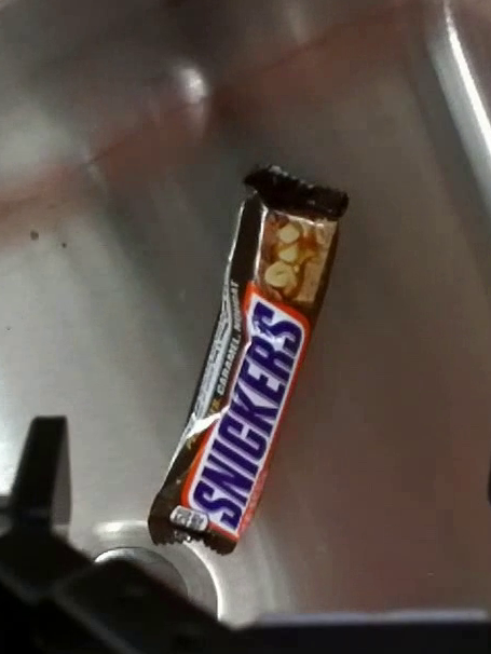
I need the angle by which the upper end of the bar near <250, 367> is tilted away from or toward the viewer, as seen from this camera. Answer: toward the viewer by 13 degrees
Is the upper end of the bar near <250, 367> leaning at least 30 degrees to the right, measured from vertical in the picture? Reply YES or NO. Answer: NO
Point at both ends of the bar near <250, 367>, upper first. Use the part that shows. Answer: <312, 177> and <189, 554>
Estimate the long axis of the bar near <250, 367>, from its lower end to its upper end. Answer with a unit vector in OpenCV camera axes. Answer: (0.29, -0.94, -0.16)
